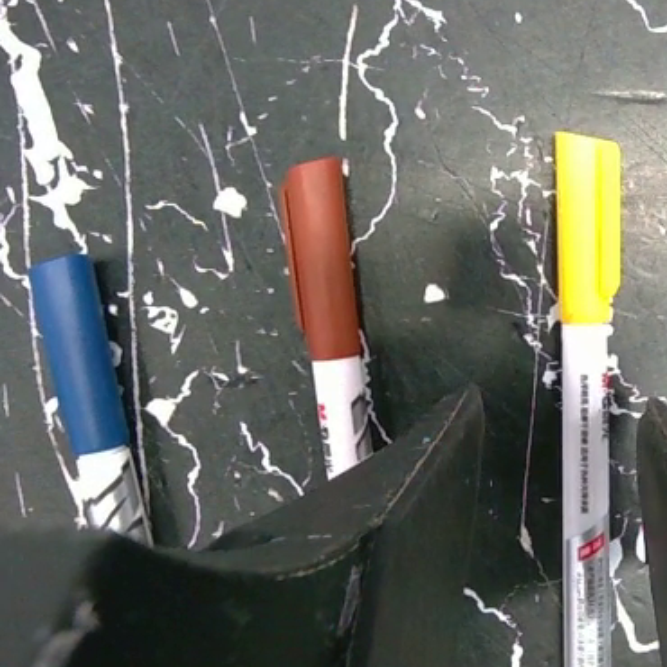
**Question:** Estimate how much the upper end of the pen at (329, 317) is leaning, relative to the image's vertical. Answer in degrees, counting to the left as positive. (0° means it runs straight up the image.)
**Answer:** 7

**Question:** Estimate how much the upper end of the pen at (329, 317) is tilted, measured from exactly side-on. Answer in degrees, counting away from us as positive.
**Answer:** -2

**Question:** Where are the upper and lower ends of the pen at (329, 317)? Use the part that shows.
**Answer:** (308, 158) and (350, 474)

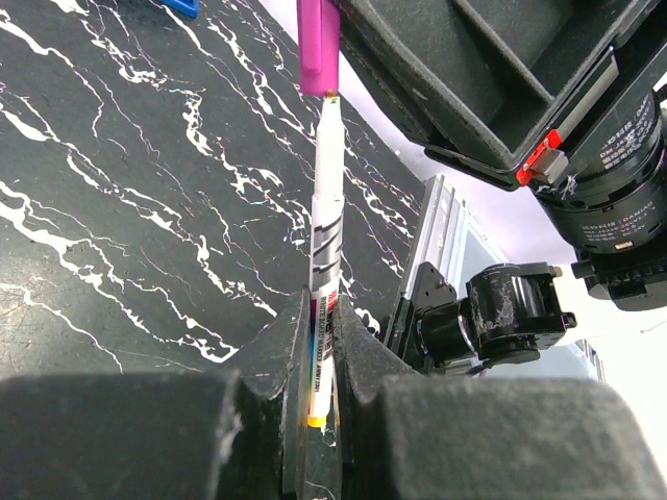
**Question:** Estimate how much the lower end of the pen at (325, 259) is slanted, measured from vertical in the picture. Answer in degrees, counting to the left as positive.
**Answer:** 3

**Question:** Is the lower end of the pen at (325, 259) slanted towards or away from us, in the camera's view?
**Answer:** away

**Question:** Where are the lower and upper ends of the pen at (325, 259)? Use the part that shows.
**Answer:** (318, 426) and (333, 93)

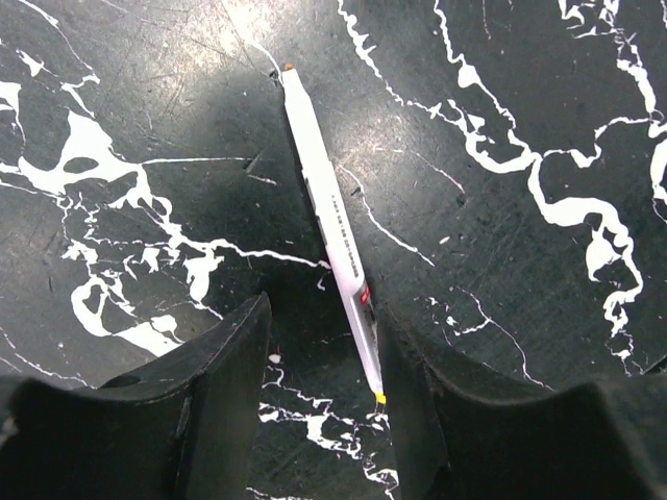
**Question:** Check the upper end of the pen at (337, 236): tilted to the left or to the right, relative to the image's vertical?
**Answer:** left

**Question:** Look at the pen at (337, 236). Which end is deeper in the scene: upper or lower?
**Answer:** lower

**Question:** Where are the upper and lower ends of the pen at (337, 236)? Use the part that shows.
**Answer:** (287, 65) and (385, 403)

